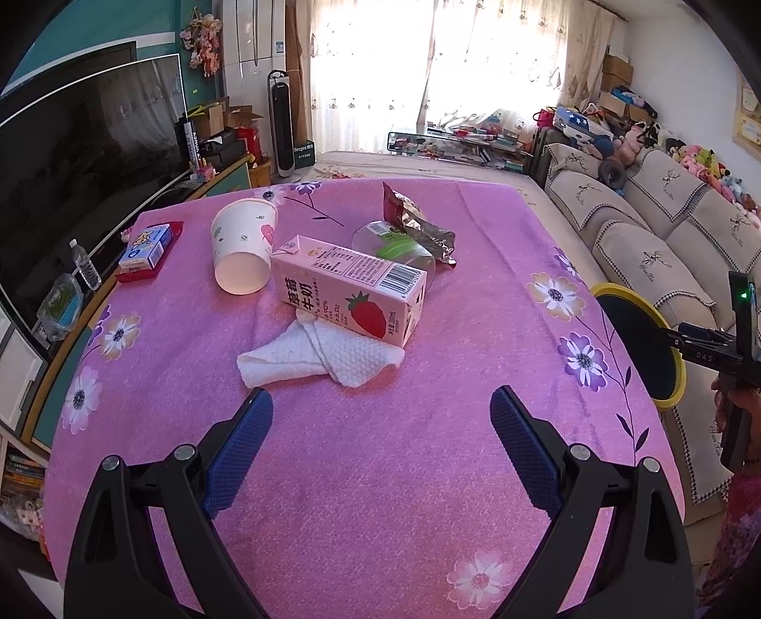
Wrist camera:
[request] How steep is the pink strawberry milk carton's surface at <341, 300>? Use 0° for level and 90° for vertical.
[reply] 82 degrees
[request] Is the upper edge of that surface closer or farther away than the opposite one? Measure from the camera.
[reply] closer
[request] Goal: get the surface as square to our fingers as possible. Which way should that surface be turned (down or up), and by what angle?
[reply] turn it up by 22 degrees
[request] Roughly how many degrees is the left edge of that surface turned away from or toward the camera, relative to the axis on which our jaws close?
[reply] away by 29 degrees
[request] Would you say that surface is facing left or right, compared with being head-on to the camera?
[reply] left
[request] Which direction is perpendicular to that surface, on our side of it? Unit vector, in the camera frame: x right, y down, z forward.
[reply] (-0.47, 0.52, -0.71)
